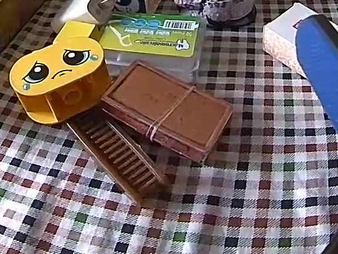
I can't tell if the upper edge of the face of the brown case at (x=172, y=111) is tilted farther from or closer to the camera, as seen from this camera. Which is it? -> farther
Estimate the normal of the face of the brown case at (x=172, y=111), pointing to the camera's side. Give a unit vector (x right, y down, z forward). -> [0.04, -0.56, -0.83]
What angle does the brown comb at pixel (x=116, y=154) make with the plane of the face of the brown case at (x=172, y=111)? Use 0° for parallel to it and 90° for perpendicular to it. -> 2 degrees
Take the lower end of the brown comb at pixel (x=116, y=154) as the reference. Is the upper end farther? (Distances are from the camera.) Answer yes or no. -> yes
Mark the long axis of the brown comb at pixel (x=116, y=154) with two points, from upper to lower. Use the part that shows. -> (x=79, y=111) and (x=156, y=195)
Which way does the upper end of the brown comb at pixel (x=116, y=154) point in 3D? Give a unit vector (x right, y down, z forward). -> [-0.66, -0.62, 0.42]
